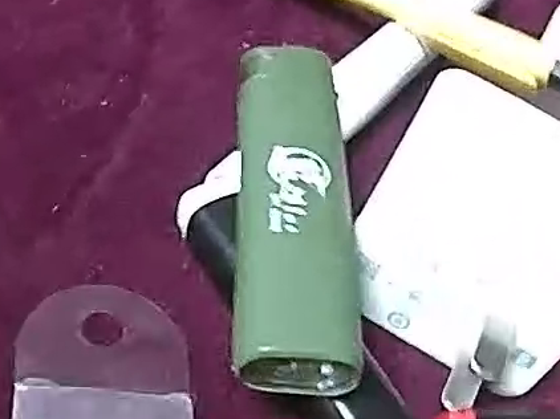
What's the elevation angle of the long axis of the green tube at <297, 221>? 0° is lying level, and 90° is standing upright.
0°.
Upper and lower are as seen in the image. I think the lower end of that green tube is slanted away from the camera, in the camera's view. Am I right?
No.
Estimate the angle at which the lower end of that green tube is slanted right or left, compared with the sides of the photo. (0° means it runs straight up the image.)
Right by 2°.
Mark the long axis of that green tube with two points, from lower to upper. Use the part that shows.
<299, 395> and <290, 47>
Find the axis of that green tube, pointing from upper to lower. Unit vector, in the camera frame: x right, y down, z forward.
x=0.00, y=0.75, z=-0.66
